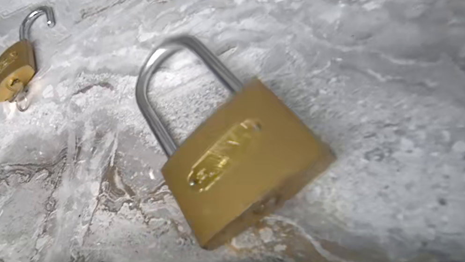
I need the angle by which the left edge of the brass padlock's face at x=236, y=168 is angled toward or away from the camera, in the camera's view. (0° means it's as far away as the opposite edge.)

20 deg away.

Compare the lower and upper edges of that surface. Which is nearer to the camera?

Lower.

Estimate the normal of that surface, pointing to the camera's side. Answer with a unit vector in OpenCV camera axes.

[-0.35, -0.43, -0.84]

